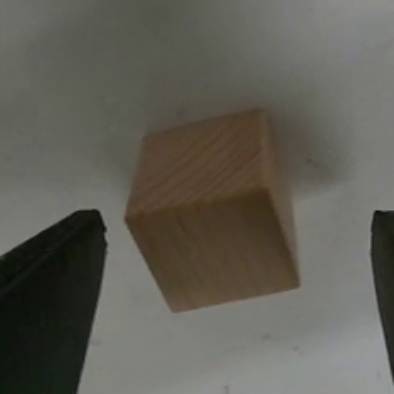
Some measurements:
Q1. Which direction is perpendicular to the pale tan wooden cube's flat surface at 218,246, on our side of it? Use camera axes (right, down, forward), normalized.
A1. x=-0.08, y=0.61, z=-0.79

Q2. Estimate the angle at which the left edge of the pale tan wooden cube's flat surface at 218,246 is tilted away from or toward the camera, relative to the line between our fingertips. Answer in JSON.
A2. {"direction": "none", "degrees": 0}

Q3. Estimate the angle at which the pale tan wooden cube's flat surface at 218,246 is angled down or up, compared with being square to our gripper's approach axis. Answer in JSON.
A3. {"direction": "up", "degrees": 17}

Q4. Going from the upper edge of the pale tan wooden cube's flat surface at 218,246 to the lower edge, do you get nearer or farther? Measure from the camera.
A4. Farther.

